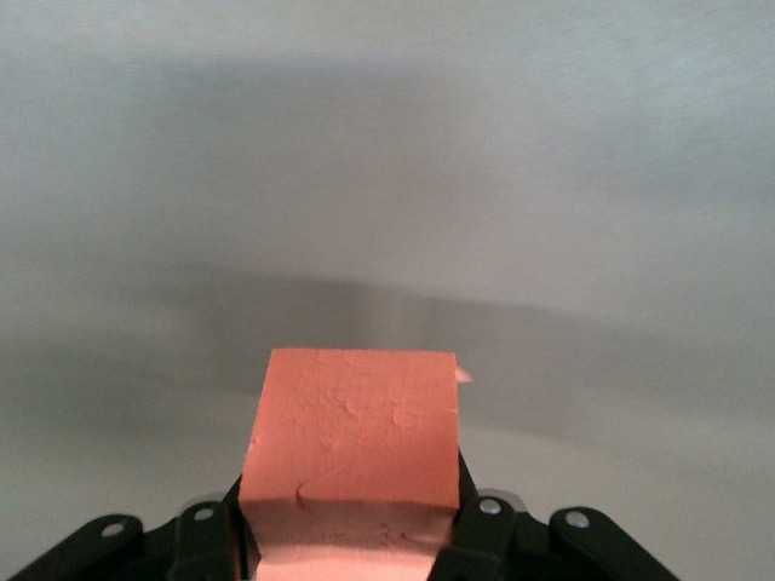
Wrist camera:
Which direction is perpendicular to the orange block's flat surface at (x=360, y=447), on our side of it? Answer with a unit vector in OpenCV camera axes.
[0.03, -0.79, -0.61]
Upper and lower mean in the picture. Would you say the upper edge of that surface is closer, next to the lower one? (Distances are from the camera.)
No
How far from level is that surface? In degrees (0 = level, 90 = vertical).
77 deg
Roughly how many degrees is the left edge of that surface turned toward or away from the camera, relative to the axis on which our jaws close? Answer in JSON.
{"direction": "toward", "degrees": 2}
